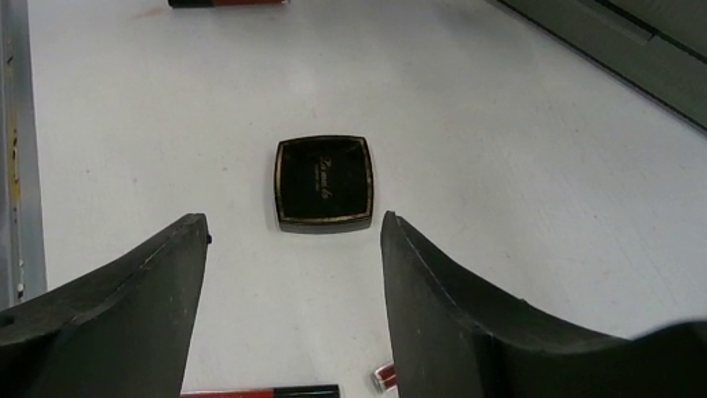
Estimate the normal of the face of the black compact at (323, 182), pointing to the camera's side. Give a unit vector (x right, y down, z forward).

x=0.02, y=-0.41, z=-0.91

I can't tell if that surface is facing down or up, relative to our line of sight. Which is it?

Up

